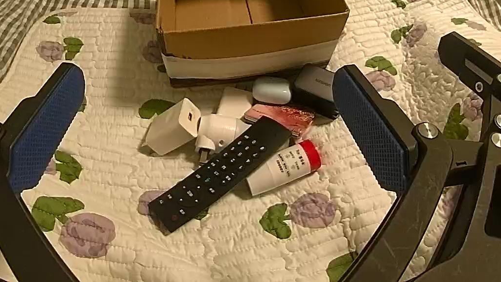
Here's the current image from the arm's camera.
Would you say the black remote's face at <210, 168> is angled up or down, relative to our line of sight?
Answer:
up
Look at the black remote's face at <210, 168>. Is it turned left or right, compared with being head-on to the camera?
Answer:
left
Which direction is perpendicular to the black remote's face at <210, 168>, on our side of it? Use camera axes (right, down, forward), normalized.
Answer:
x=-0.18, y=-0.52, z=-0.83
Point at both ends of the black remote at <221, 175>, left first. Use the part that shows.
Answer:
<155, 219> and <282, 124>
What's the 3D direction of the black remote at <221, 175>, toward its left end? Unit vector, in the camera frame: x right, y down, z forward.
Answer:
x=-0.73, y=0.64, z=-0.24
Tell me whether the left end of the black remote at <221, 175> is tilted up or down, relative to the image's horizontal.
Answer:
down
